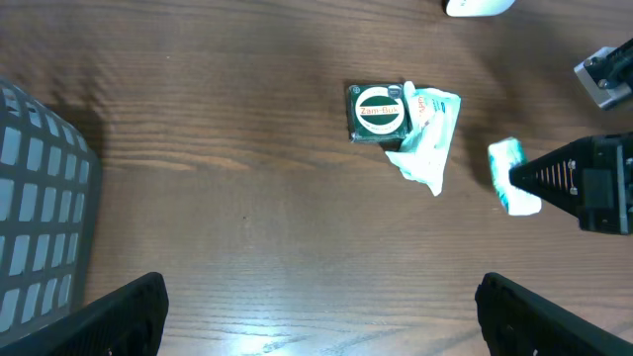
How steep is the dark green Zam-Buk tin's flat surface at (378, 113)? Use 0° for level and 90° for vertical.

2 degrees.

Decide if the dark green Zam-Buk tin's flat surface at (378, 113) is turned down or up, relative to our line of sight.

Up.

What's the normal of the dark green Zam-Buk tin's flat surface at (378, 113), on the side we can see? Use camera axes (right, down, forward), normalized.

x=0.06, y=-0.14, z=-0.99

